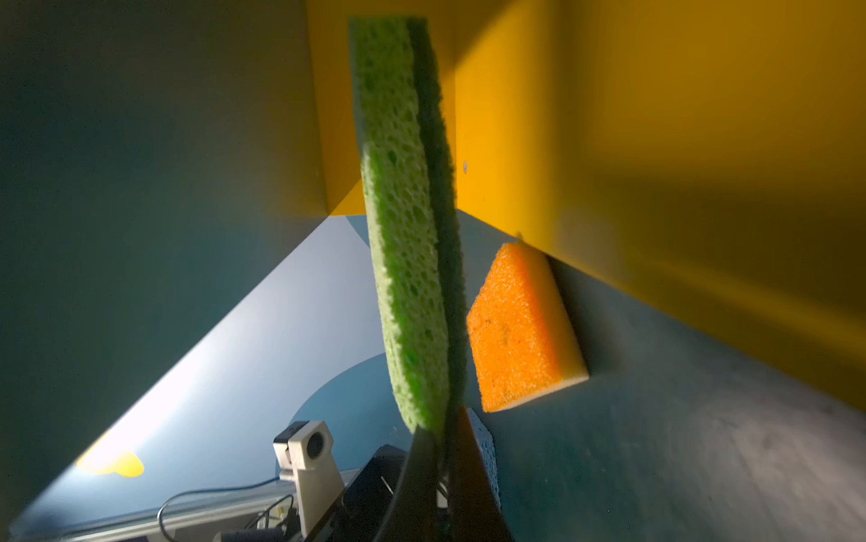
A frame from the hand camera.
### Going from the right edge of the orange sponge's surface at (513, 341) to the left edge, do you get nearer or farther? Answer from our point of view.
farther

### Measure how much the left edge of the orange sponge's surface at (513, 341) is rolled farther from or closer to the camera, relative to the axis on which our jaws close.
farther by 77 degrees

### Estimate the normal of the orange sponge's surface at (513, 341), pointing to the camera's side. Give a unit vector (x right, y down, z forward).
x=-0.97, y=0.10, z=-0.20

